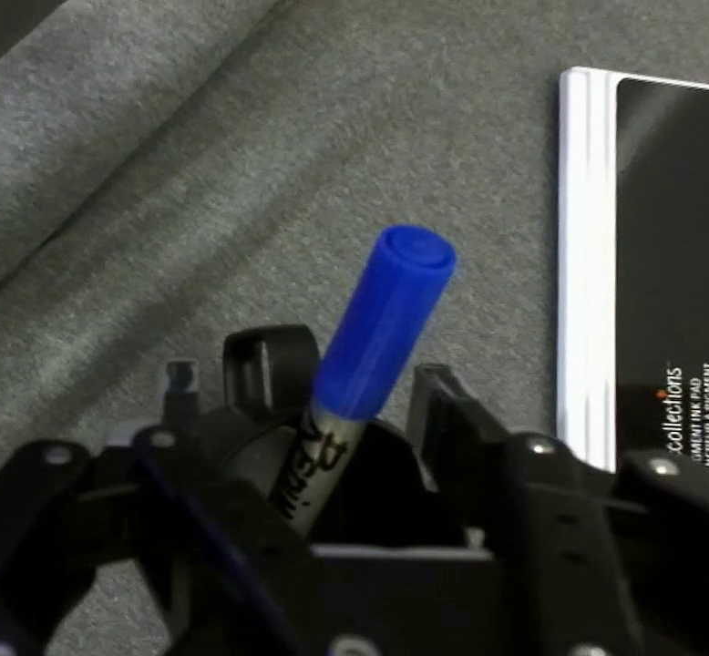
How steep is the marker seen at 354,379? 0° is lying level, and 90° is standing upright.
49°
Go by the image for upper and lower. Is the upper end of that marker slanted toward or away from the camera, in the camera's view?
Toward the camera
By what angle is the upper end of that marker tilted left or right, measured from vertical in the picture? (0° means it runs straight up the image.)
Right by 25°
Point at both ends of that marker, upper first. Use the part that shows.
424,228 and 286,526
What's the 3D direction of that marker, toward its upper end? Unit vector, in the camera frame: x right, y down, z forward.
[0.30, -0.71, -0.64]
